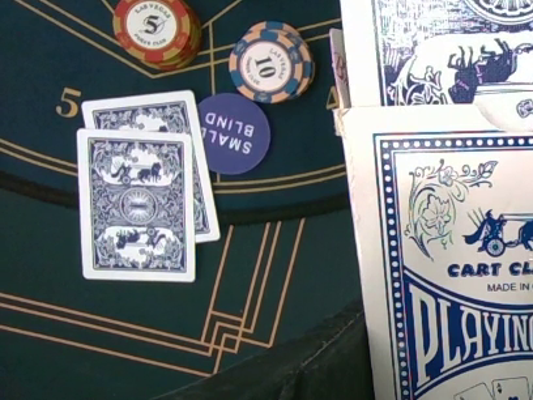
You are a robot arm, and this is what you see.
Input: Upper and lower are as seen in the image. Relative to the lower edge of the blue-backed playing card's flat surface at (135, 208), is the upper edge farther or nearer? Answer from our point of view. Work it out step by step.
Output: Normal (right, down, forward): x=-0.42, y=0.11, z=-0.90
Result: Nearer.
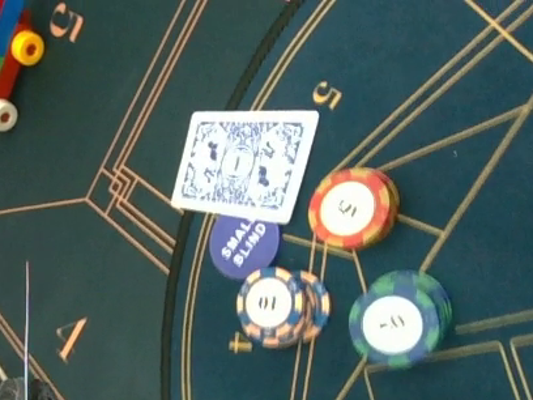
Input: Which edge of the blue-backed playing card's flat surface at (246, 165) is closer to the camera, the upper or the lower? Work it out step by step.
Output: Normal (right, down, forward): x=-0.49, y=-0.20, z=-0.85
Result: Lower.
